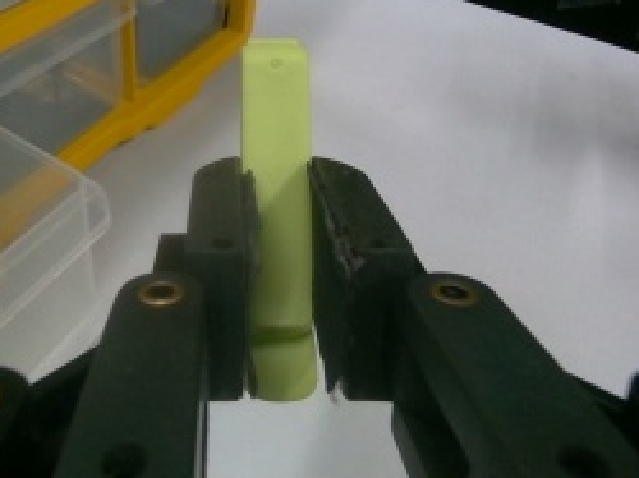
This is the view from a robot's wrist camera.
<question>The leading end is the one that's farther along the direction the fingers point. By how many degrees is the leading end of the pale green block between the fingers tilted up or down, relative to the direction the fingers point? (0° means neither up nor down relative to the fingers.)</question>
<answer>Up by 63 degrees</answer>
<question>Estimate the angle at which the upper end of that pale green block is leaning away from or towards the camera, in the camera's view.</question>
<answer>Away by 4 degrees</answer>
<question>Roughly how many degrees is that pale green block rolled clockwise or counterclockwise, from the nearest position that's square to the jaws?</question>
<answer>Counterclockwise by 1 degree</answer>
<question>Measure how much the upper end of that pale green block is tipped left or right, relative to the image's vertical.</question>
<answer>Left by 2 degrees</answer>
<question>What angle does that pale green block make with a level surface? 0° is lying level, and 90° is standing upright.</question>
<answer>37 degrees</answer>
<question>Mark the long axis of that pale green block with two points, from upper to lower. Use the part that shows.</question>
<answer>(277, 41) and (287, 400)</answer>
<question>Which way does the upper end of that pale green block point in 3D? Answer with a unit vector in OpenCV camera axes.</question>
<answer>x=-0.03, y=-1.00, z=0.03</answer>
